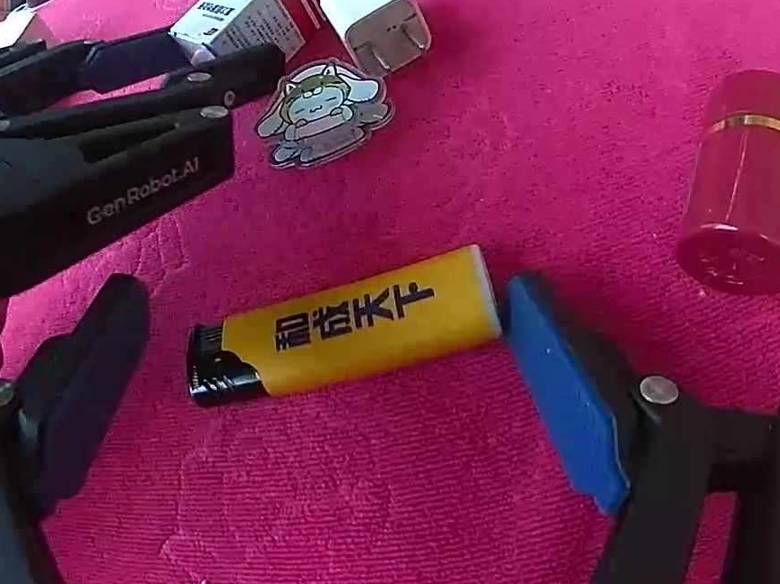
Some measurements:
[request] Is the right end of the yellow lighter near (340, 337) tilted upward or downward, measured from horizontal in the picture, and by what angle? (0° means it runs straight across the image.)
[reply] up by 14°
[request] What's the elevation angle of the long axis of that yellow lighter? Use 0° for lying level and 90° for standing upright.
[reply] 4°
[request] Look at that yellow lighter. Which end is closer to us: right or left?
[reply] right
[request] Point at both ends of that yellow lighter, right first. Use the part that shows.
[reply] (494, 293) and (183, 369)
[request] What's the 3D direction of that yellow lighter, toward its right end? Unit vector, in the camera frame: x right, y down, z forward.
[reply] [0.95, -0.27, -0.17]
